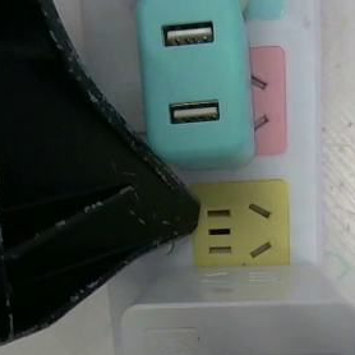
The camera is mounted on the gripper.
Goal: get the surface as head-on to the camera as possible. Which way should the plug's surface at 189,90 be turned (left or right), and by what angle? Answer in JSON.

{"turn": "right", "degrees": 8}

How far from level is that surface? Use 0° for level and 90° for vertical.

1 deg

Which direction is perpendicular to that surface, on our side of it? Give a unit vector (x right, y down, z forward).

[-0.17, -0.02, -0.99]

